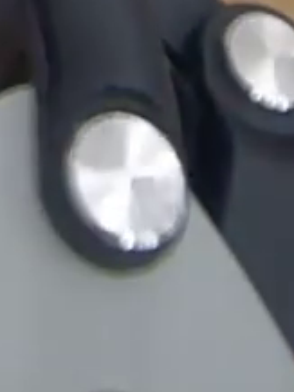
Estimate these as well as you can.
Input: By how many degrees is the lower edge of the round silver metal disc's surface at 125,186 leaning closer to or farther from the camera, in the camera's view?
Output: 20° closer to the camera.
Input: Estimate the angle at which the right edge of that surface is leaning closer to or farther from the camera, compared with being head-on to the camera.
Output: 18° farther from the camera.
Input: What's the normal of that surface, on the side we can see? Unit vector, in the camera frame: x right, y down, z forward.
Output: (0.31, -0.33, -0.89)
